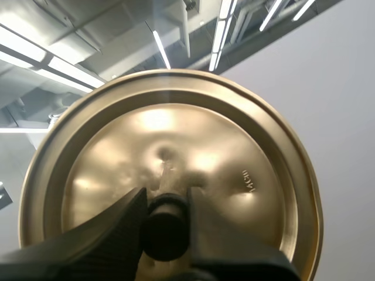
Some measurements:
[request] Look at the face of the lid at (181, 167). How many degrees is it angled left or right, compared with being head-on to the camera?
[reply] Left by 5°.
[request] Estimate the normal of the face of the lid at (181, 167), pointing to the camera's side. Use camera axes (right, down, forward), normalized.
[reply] (-0.06, -0.07, -1.00)
